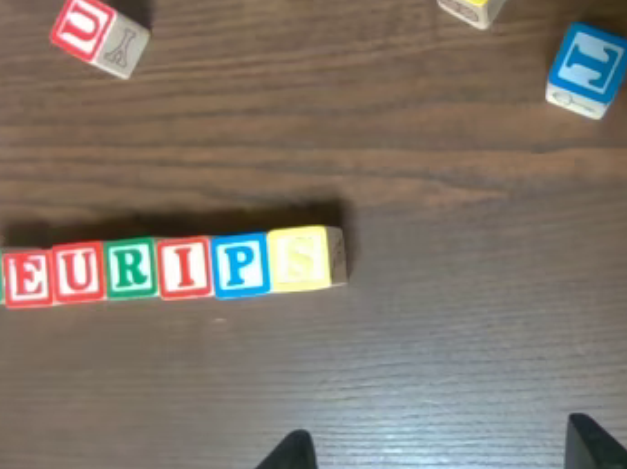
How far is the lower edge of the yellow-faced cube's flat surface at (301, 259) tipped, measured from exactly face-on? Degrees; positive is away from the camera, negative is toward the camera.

0

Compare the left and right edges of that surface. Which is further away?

Left

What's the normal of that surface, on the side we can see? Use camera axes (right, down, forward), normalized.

[-0.33, -0.04, -0.94]

